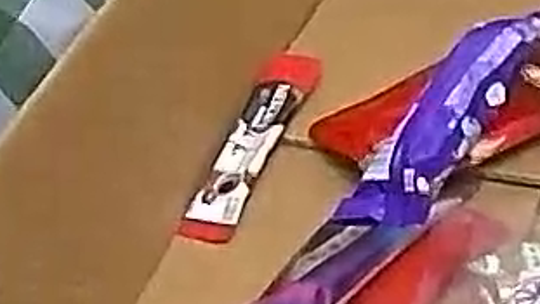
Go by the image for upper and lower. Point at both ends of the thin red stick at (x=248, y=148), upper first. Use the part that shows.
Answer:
(x=302, y=49) and (x=196, y=248)
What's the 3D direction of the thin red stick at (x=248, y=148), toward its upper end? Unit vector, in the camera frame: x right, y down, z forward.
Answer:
(0.37, -0.69, 0.62)
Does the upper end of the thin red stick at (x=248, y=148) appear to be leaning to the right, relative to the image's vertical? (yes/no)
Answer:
Yes.
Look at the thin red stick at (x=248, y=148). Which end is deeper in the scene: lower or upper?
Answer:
Upper.
